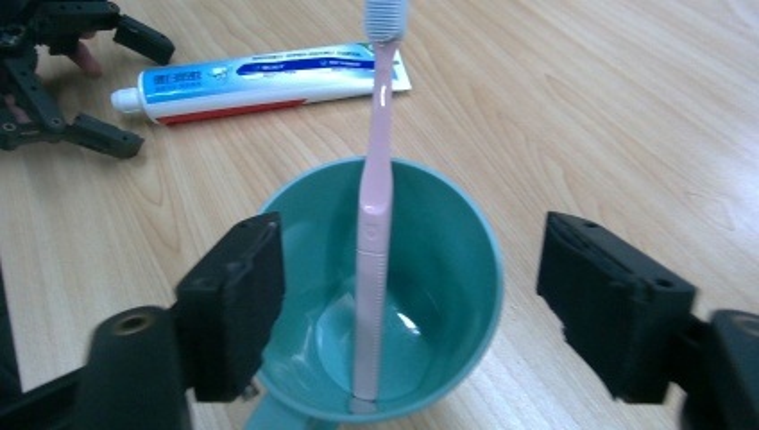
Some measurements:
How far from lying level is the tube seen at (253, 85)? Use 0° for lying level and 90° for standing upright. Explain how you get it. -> Ends: right (374, 67); left (113, 107)
Axis, left to right (right, down, forward): x=0.97, y=-0.19, z=0.12
Up: x=-0.05, y=-0.47, z=-0.88
Result: 4 degrees
